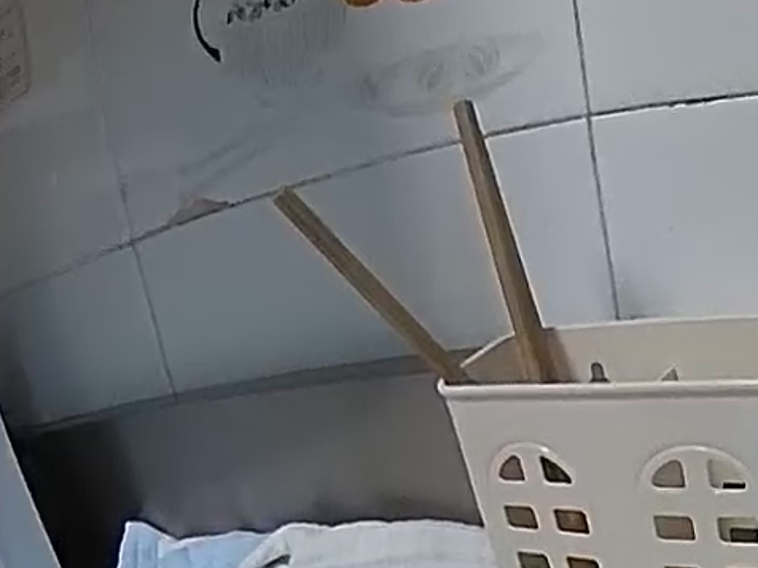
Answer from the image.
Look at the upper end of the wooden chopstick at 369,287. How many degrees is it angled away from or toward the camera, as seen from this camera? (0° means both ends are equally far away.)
9° toward the camera
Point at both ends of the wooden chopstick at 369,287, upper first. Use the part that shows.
278,192 and 462,383
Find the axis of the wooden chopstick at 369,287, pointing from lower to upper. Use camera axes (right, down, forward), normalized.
[-0.68, -0.71, -0.16]
